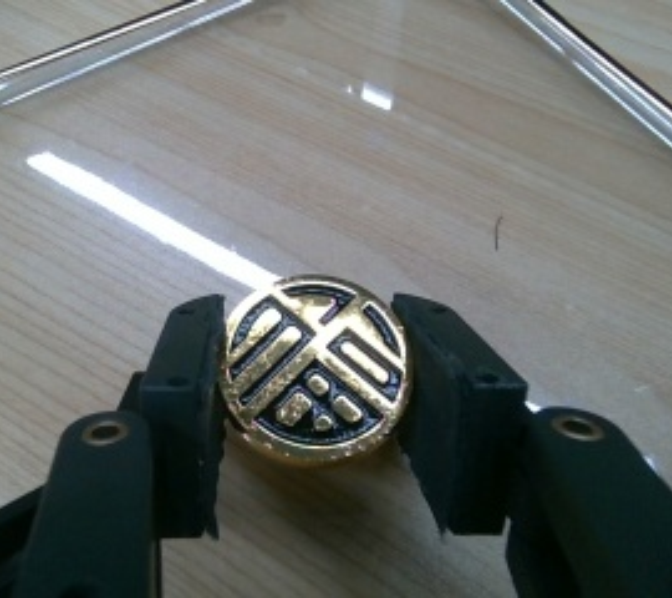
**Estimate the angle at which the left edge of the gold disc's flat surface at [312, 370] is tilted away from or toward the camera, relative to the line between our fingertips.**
Away by 2°

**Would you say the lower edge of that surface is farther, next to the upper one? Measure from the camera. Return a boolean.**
False

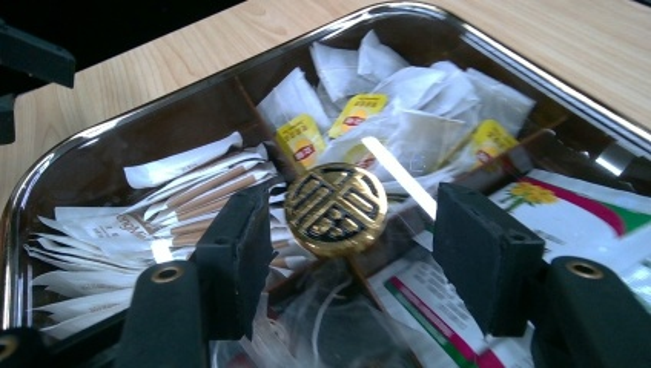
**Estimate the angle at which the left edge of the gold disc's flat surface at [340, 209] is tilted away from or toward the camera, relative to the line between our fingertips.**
Away by 9°

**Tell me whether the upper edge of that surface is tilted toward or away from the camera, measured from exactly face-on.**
Away

